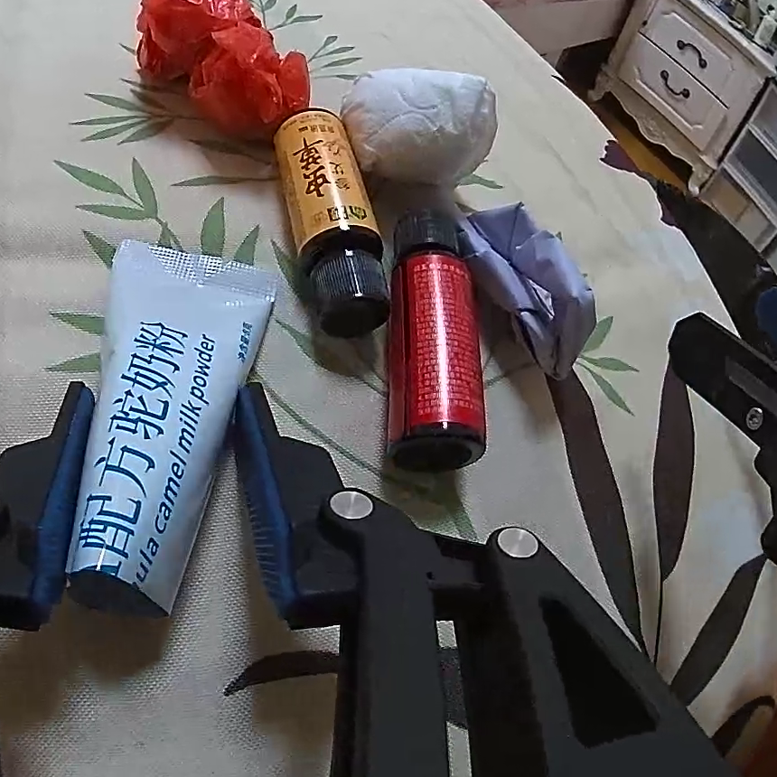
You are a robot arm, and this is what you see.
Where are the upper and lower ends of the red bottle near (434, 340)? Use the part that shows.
(422, 210) and (436, 471)

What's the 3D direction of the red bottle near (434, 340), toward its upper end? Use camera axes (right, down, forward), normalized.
[0.00, -0.89, 0.47]

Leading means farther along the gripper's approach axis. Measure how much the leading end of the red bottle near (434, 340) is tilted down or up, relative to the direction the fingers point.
36° up

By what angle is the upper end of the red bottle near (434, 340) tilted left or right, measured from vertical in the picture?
3° left

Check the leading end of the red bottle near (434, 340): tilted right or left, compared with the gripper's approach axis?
right

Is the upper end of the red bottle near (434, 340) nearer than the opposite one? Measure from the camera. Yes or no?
no

